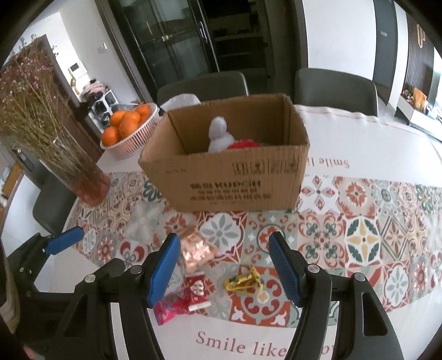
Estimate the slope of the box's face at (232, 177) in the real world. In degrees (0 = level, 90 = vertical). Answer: 89 deg.
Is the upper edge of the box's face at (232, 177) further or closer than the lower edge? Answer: Closer.
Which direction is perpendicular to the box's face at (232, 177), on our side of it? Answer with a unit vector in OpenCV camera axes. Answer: x=-0.10, y=0.80, z=-0.60
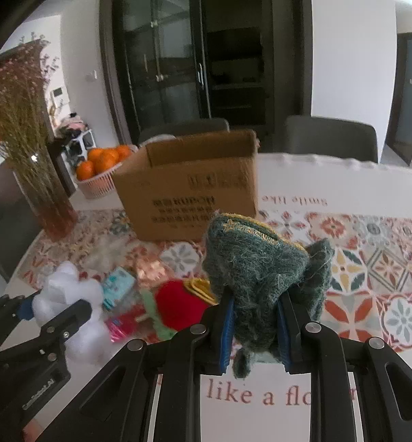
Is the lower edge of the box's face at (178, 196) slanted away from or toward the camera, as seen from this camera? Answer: Away.
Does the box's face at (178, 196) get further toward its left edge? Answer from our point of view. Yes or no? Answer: Yes.
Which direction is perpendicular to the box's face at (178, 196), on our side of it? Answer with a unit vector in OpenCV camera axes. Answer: x=-0.16, y=0.65, z=-0.74
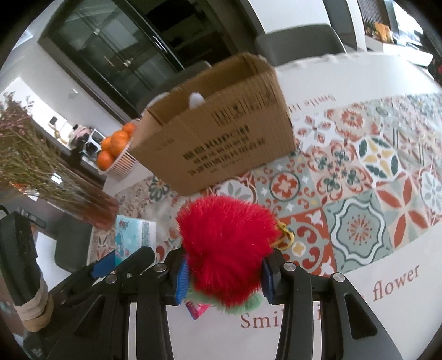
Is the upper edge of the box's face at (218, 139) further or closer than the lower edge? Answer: Closer.
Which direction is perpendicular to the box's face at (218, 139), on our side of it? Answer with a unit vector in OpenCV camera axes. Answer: x=0.13, y=0.78, z=-0.61
